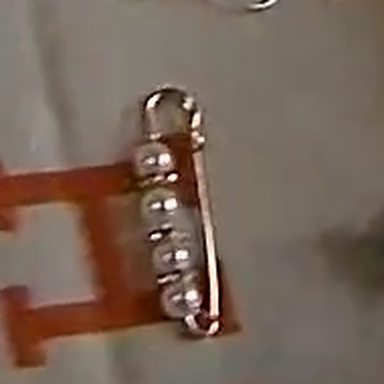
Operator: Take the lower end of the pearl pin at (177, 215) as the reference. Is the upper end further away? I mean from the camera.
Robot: Yes
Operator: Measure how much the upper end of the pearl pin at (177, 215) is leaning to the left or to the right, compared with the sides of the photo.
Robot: 8 deg left
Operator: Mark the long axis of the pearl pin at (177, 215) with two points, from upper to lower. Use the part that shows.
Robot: (159, 88) and (194, 341)
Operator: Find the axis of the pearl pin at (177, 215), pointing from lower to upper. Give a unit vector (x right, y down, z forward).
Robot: (-0.14, -0.93, 0.33)
